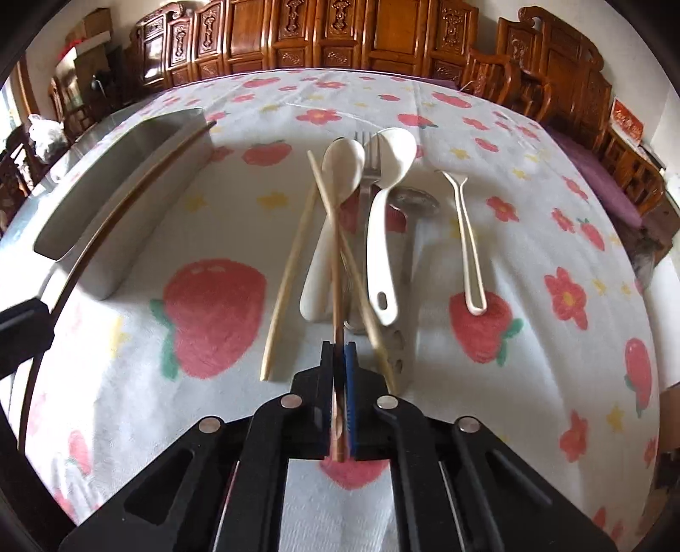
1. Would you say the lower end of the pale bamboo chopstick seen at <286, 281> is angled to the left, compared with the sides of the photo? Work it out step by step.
Ends: lower <261, 380>; upper <317, 184>
Result: Yes
